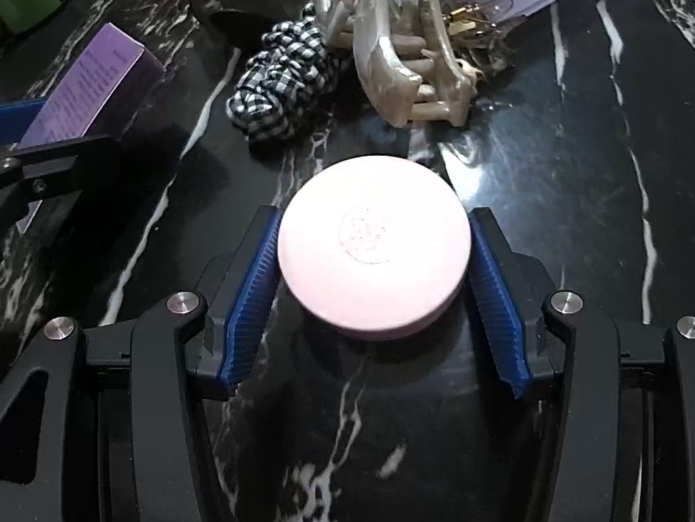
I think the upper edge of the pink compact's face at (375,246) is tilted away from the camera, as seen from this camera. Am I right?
yes
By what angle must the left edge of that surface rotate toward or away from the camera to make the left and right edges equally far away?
turn it 6° toward the camera
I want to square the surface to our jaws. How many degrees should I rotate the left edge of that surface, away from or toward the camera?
turn it 6° toward the camera
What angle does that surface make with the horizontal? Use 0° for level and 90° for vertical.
3°
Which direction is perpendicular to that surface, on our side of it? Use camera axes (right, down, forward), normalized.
[-0.16, -0.32, -0.94]
